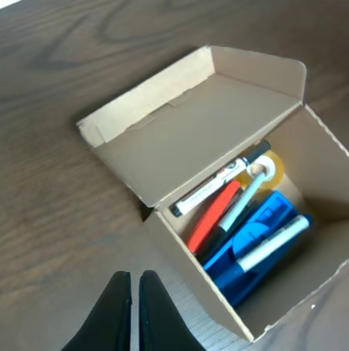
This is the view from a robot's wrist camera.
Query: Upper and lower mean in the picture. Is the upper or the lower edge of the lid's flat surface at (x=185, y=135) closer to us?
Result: lower
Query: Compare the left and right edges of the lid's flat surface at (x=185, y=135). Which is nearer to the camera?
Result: right
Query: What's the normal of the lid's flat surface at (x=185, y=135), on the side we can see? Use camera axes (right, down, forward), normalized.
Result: [-0.25, -0.71, -0.66]
